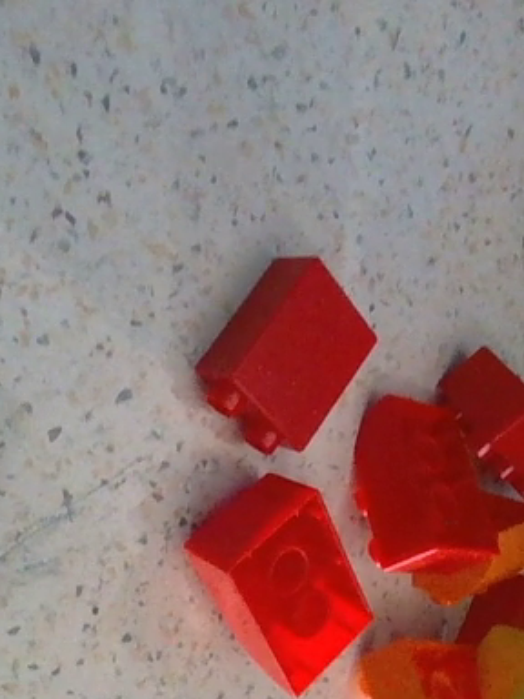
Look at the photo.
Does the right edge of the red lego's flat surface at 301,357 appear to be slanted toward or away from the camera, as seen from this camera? Away.
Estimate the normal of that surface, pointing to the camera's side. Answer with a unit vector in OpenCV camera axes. x=0.60, y=0.08, z=-0.79
